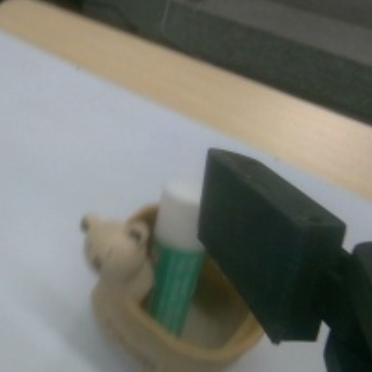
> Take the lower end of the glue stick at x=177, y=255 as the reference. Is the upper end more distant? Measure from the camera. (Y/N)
N
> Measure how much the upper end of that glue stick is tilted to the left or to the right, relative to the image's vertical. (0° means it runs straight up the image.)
To the right by 5°
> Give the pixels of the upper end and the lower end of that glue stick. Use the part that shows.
x=182, y=182 and x=170, y=334
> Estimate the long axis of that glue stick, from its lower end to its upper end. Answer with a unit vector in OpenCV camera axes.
(0.09, -0.94, -0.32)
